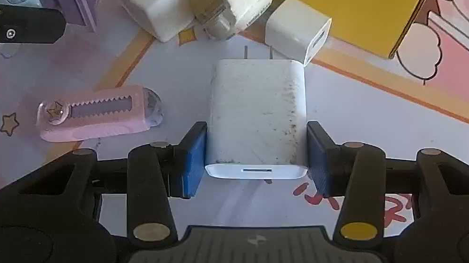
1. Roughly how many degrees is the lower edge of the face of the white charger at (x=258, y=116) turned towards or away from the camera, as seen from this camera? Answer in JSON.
{"direction": "towards", "degrees": 23}
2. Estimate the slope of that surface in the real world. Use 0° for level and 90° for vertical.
1 degree
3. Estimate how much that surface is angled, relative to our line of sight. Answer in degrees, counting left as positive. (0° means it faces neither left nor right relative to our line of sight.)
0
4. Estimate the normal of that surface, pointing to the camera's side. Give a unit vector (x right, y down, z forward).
(-0.06, -0.36, -0.93)
